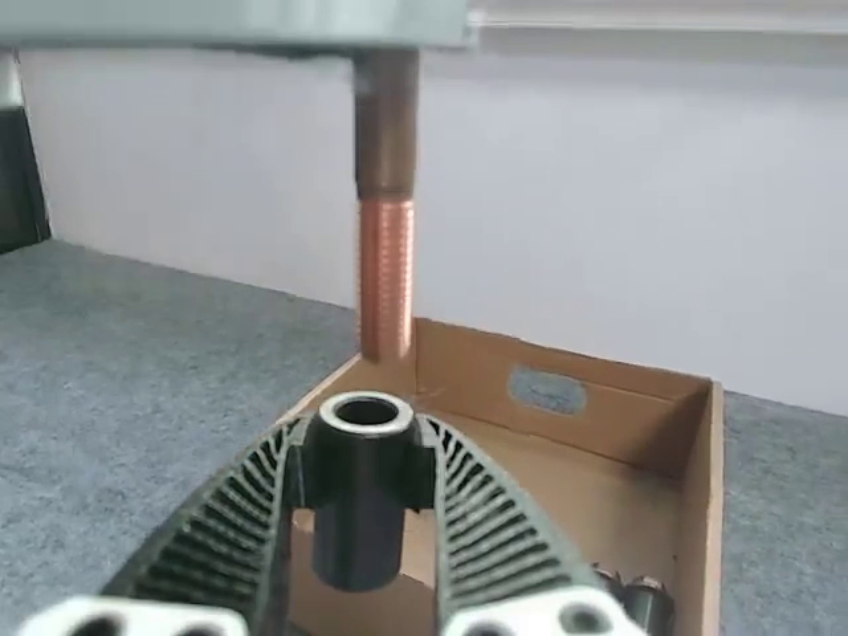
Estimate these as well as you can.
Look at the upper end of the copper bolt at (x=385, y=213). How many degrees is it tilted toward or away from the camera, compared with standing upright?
Away by 1°
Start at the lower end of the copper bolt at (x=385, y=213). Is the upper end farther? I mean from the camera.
No
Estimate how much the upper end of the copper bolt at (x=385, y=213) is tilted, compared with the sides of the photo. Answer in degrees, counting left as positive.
-1
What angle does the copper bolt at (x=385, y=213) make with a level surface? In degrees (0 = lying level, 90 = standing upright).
89°
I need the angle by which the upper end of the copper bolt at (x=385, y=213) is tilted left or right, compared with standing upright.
0°
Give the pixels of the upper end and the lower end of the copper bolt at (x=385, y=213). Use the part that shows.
(x=387, y=49) and (x=383, y=362)
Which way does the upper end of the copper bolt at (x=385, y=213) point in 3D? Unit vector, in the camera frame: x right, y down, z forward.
x=0.04, y=-0.92, z=-0.40
